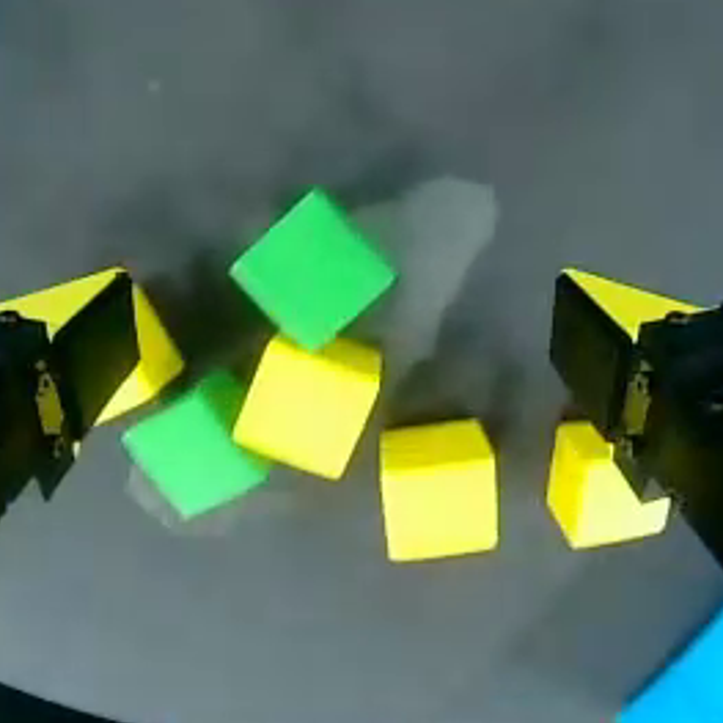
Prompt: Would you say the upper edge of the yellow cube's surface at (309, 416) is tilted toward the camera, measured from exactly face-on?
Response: yep

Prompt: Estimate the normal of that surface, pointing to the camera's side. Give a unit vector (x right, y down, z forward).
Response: x=-0.09, y=0.31, z=-0.95

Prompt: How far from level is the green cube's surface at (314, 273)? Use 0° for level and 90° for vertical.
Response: 1 degree

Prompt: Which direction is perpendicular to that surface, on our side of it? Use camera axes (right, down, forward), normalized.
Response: x=-0.04, y=0.28, z=-0.96

